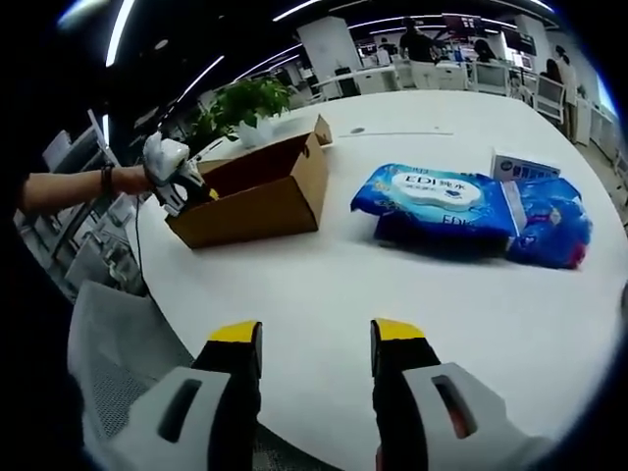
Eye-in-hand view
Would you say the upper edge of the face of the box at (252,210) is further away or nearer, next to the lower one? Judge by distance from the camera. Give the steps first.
Normal (right, down, forward): [-0.16, 0.72, -0.67]
Result: Nearer
